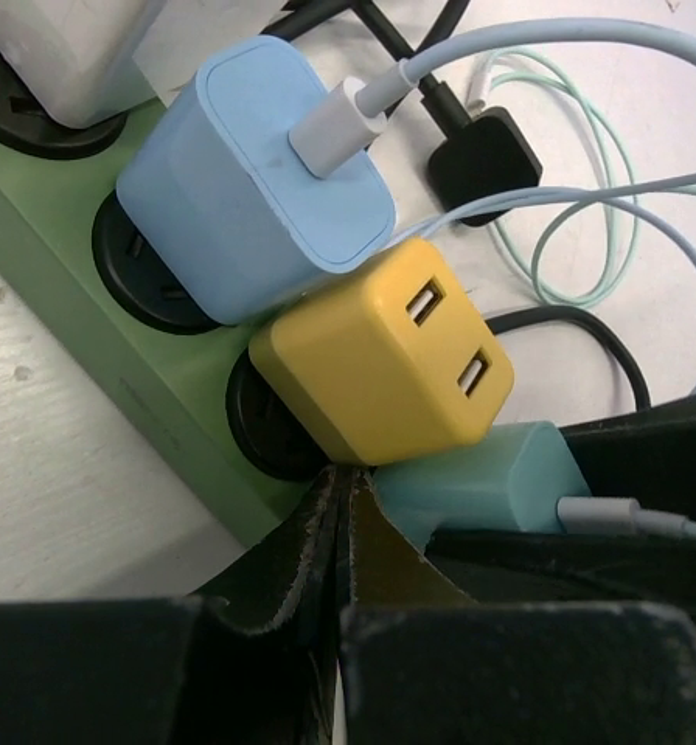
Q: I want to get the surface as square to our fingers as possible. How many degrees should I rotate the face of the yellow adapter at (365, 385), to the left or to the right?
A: Turn it to the right by 25 degrees.
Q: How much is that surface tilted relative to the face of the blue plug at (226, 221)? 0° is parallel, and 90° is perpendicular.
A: 5 degrees.
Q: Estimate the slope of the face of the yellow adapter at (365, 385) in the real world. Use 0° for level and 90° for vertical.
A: 79 degrees.
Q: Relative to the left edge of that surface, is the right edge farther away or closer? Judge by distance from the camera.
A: Closer.
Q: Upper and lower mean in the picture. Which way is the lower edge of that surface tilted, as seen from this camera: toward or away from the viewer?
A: Away from the viewer.
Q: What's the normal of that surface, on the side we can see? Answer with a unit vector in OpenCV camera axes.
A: (-0.45, 0.58, -0.68)
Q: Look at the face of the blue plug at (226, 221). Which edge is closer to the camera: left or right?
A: The right edge.
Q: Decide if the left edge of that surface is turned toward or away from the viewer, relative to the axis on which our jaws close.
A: Away from the viewer.
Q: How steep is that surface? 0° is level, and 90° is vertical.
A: 84 degrees.
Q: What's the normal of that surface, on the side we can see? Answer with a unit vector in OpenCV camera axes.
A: (-0.52, 0.59, -0.62)
